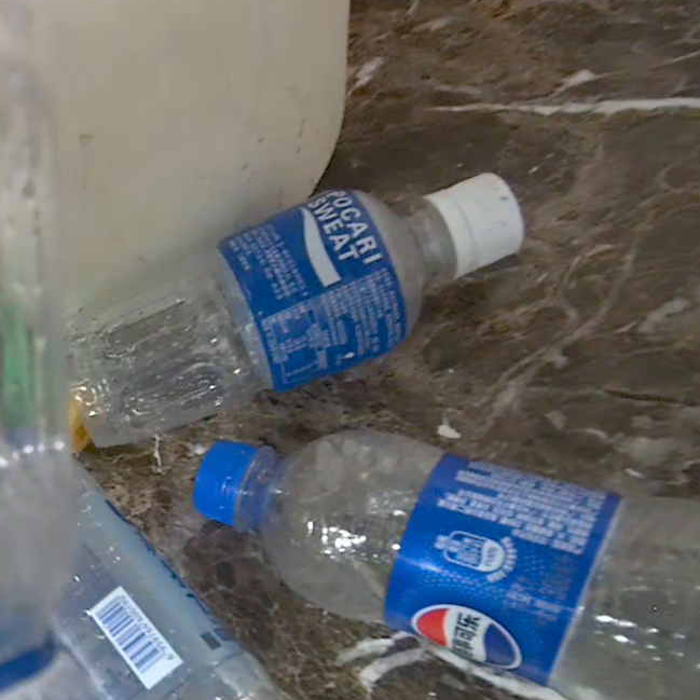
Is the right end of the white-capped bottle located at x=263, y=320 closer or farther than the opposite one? farther
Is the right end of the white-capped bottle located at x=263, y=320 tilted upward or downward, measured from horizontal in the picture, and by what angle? up by 25°
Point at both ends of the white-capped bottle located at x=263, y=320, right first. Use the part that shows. x=516, y=201 and x=74, y=409
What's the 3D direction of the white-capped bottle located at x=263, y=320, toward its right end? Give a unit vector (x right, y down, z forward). [0.89, -0.41, 0.20]
